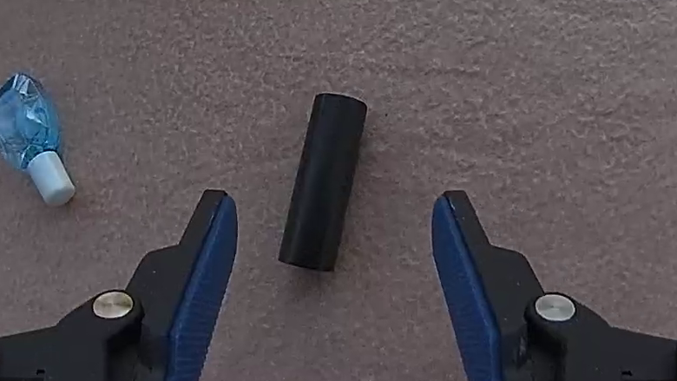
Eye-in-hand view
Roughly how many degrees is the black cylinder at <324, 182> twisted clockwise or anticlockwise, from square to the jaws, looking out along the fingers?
Clockwise by 13°
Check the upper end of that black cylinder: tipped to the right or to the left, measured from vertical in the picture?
To the right
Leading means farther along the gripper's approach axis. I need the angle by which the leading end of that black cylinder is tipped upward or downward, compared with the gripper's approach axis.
Upward by 59°
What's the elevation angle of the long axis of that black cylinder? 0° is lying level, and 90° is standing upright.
2°
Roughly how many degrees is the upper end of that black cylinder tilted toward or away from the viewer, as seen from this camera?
Away from the viewer by 4°
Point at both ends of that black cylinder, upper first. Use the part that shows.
<341, 94> and <306, 269>
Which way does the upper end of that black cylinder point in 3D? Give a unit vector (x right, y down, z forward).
x=0.19, y=-0.98, z=0.06
